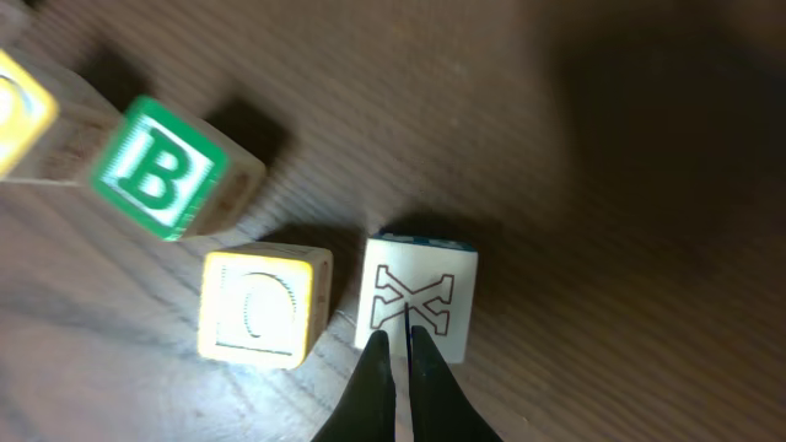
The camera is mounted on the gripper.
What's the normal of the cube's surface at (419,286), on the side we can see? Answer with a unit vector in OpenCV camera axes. x=0.01, y=-0.08, z=-1.00
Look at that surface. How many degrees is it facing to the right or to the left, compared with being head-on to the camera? right by 5 degrees
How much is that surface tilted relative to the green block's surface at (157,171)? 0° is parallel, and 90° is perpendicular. 7 degrees
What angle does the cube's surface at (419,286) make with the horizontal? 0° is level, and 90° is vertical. 7 degrees
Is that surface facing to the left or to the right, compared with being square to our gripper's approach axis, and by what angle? right by 1 degree
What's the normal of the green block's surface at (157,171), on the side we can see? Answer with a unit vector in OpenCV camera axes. x=-0.01, y=0.03, z=-1.00
